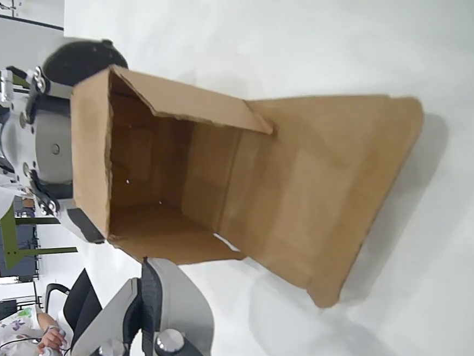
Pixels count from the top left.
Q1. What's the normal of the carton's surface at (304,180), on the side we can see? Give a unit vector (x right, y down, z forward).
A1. x=-0.69, y=-0.06, z=-0.72

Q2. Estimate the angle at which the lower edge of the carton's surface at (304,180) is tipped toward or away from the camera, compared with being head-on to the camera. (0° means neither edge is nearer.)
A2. toward the camera by 5 degrees

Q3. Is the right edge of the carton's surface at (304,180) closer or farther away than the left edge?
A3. closer

